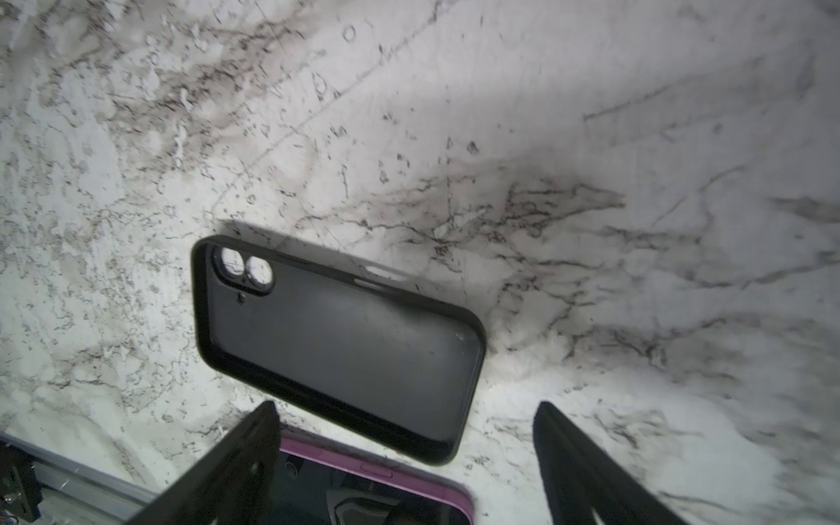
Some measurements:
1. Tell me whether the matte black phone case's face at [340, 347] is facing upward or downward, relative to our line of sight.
down
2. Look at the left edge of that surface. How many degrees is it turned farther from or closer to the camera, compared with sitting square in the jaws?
farther by 16 degrees
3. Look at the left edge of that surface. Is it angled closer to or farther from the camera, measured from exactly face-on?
farther
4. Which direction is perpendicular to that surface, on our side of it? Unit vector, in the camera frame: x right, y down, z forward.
(-0.23, 0.26, -0.94)
